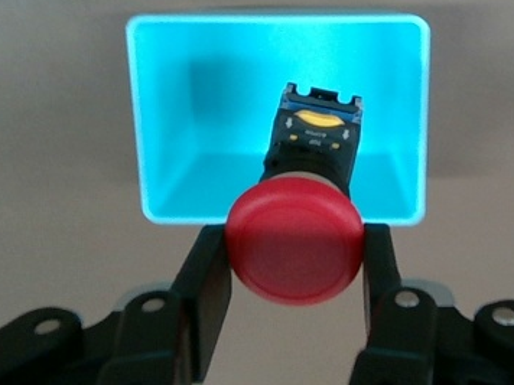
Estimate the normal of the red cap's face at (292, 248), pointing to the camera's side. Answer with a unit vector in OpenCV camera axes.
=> x=-0.15, y=0.44, z=-0.88
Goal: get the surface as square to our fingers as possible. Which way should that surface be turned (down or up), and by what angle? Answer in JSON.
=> {"turn": "up", "degrees": 7}
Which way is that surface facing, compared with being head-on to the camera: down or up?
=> Down.
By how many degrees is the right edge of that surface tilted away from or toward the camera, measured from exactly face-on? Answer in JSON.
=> {"direction": "toward", "degrees": 6}
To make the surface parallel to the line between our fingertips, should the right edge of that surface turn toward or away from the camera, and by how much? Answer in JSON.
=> {"turn": "away", "degrees": 2}
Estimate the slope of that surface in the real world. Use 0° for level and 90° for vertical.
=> 1°.
